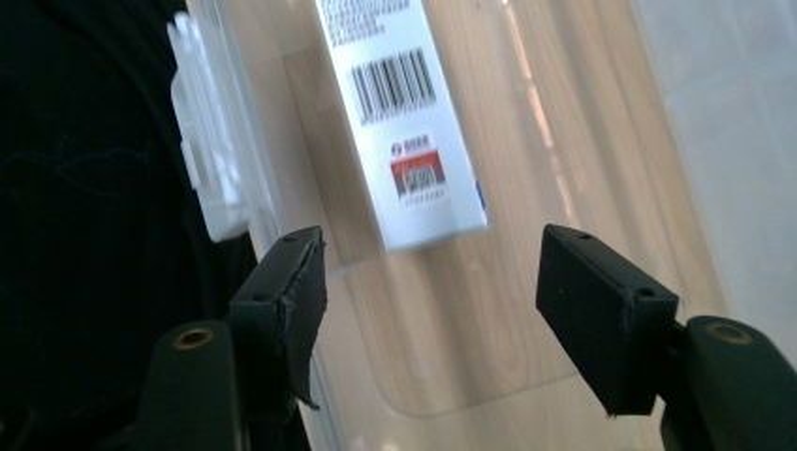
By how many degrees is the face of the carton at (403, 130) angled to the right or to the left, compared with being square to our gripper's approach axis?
2 degrees to the left
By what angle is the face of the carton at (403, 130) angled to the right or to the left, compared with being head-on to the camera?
1 degree to the left
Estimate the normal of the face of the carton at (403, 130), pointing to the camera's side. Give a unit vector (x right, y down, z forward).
[-0.03, -0.03, -1.00]
